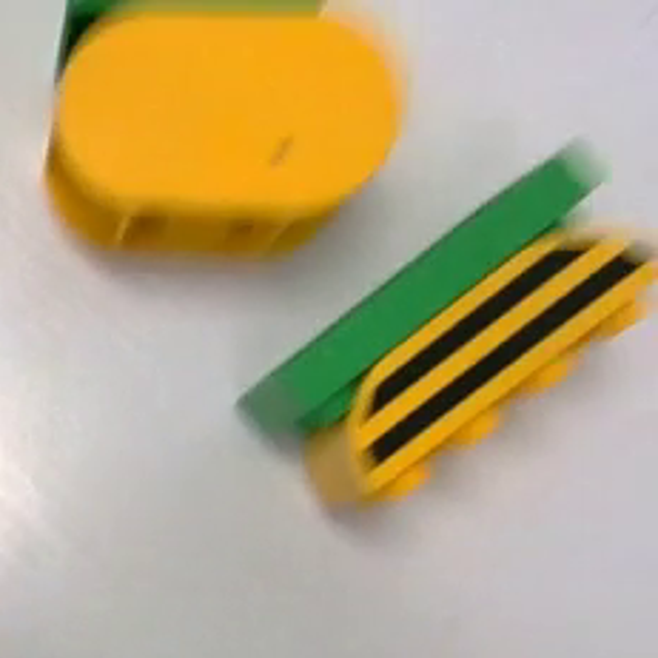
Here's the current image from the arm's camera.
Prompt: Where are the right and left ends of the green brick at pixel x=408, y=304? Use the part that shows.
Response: x=588, y=155 and x=259, y=428

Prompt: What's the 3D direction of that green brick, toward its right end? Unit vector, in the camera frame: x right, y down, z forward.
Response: x=0.71, y=-0.62, z=0.33

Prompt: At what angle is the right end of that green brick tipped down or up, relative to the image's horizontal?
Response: 40° up

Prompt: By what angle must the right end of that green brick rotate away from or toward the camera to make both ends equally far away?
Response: turn it 23° toward the camera

